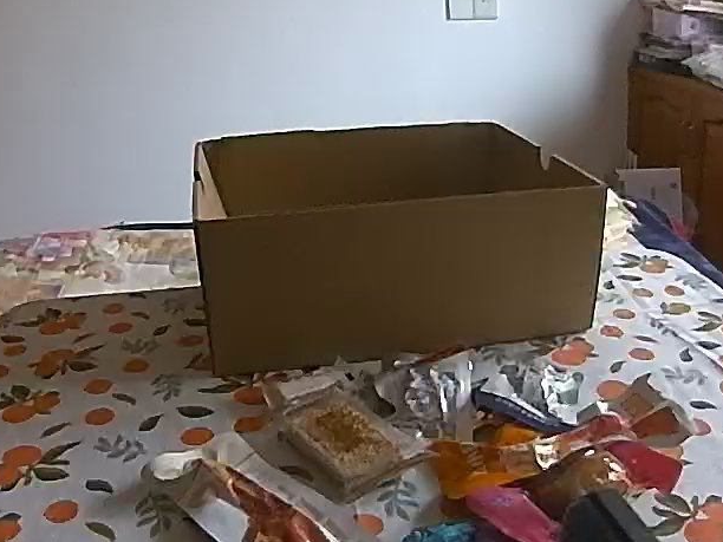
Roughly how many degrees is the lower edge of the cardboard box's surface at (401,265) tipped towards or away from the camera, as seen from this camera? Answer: 25 deg away from the camera
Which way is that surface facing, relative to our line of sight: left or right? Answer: Right
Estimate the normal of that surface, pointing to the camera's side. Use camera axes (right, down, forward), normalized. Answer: (0.22, 0.42, -0.88)
